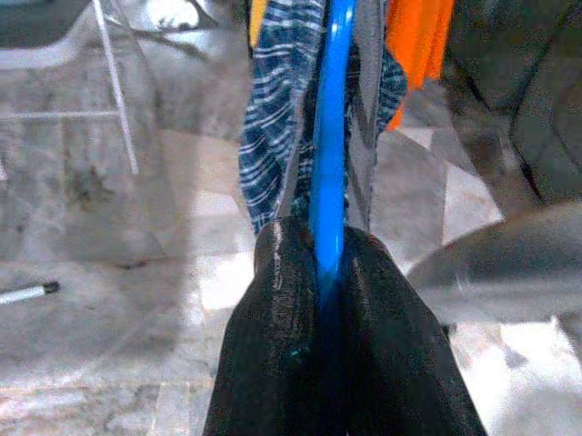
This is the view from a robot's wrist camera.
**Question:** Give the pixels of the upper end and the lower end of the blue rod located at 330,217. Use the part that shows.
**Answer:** 328,0 and 331,435

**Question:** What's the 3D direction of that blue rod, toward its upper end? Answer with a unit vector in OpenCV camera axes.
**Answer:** (0.05, -0.85, 0.53)

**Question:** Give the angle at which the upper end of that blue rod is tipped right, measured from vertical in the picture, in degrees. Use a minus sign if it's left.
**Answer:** 0

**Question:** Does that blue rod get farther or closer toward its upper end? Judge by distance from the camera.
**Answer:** Farther

